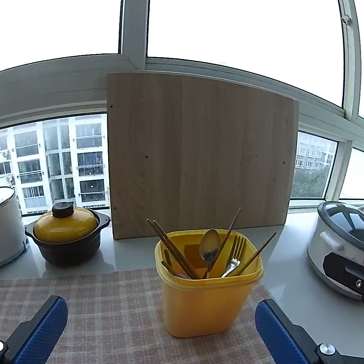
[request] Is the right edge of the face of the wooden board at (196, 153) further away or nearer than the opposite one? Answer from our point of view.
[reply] Further away
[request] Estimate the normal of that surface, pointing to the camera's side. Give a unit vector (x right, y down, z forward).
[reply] (0.30, 0.21, -0.93)
